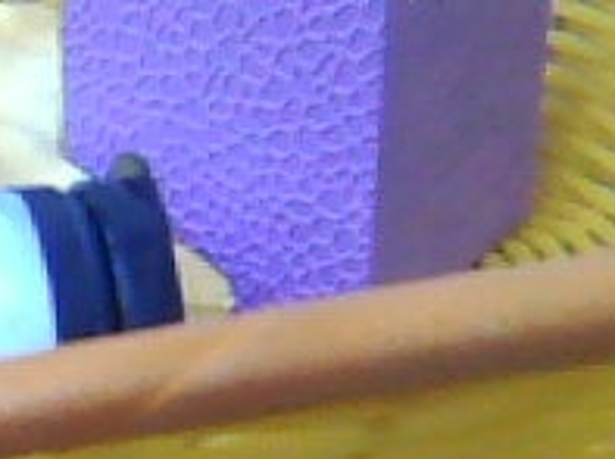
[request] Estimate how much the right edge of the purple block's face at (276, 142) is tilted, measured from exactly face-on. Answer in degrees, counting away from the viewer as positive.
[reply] -29
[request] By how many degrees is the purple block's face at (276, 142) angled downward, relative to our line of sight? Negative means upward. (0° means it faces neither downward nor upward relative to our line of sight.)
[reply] 17
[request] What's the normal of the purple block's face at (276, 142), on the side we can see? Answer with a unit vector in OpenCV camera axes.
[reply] [-0.46, 0.29, -0.84]
